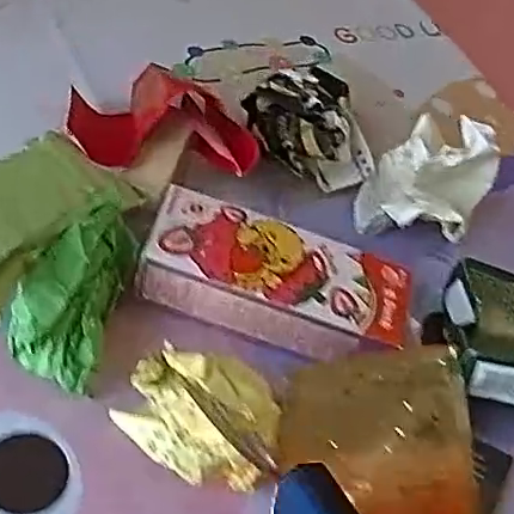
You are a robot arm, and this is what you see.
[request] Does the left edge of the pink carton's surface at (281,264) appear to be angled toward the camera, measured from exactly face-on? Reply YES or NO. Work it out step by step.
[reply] Normal (right, down, forward): x=0.25, y=-0.59, z=-0.77
Result: YES
